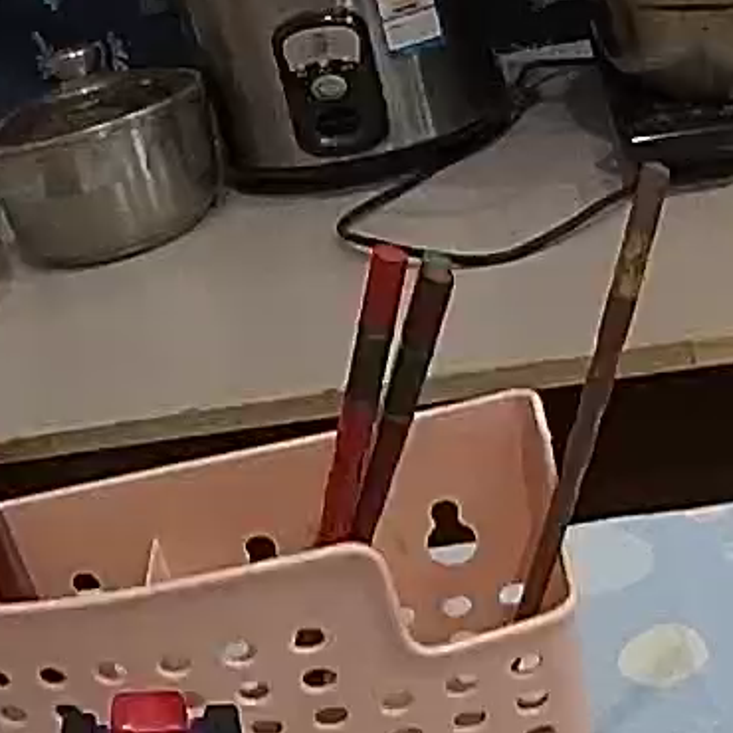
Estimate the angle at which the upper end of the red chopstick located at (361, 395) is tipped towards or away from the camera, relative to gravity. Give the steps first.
Ends: upper (392, 246); lower (328, 544)
Axis, lower to upper (right, down, forward): [0.19, -0.88, -0.44]
Up: [-0.23, -0.88, -0.42]
Result: 4° towards the camera
